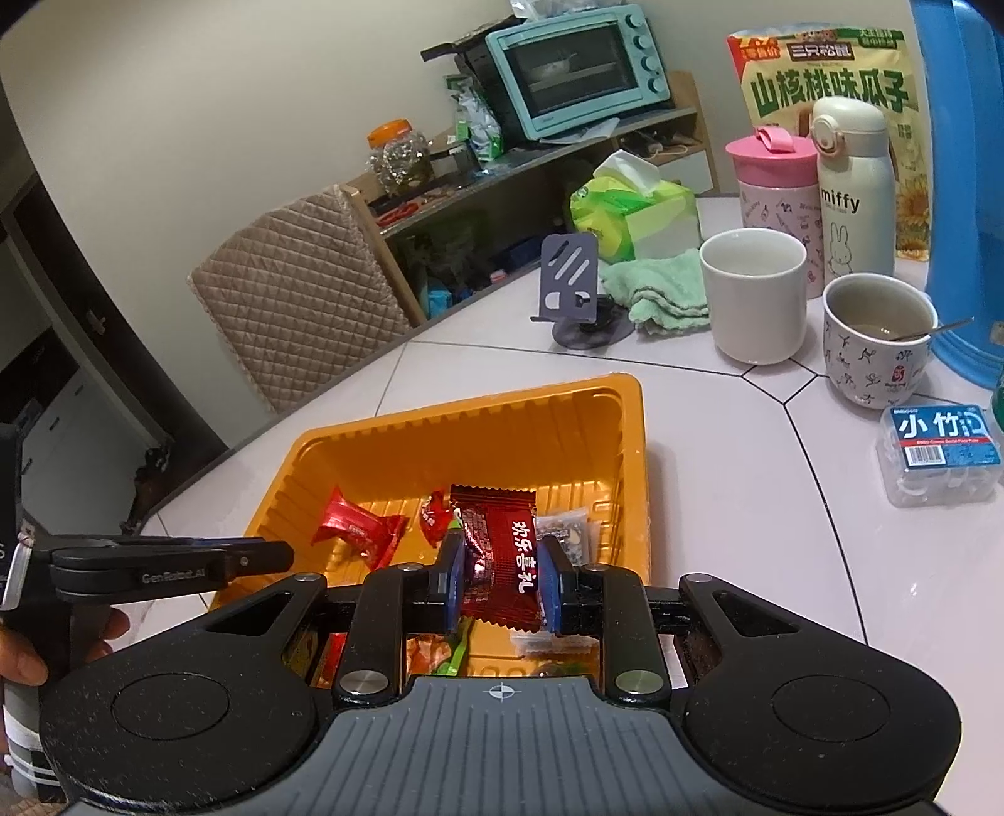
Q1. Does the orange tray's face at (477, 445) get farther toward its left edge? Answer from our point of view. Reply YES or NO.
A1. YES

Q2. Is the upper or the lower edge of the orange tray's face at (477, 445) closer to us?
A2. The upper edge.

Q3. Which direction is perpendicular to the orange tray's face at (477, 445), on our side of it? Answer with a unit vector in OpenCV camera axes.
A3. x=-0.25, y=0.48, z=-0.84

